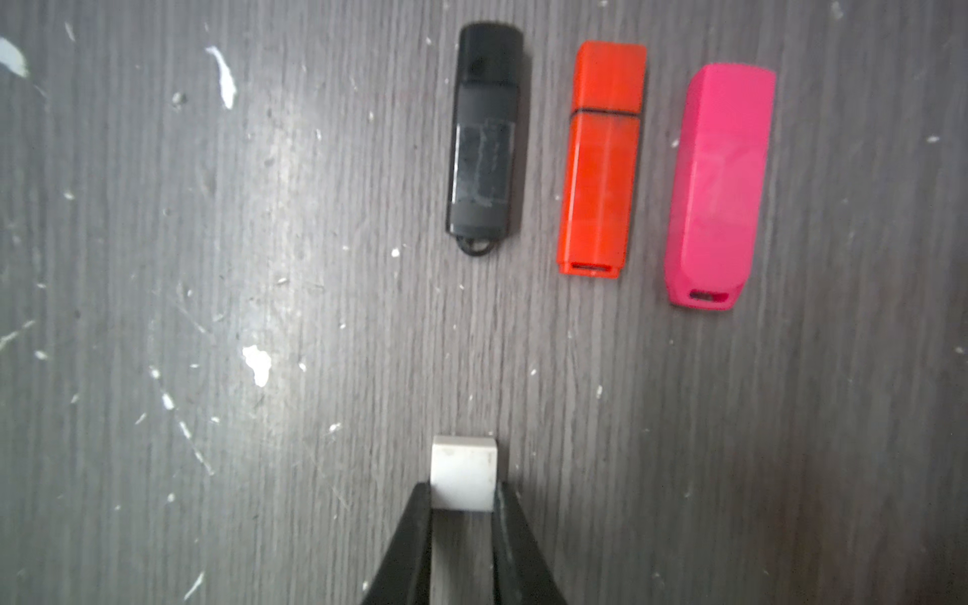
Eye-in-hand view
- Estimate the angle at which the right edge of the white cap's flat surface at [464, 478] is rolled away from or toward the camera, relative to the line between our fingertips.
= 1° toward the camera
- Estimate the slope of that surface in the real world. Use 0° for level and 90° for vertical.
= 4°
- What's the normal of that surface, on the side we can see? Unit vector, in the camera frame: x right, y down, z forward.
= x=0.02, y=-0.04, z=-1.00
